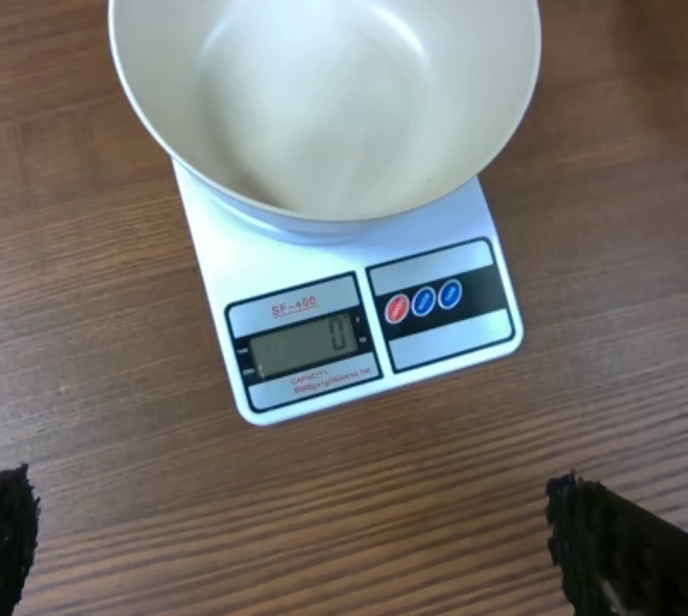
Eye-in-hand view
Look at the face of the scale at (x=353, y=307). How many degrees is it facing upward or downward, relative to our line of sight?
4° up
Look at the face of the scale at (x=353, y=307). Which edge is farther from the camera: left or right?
right
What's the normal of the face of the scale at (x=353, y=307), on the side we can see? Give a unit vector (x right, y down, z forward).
(0.16, -0.07, -0.98)
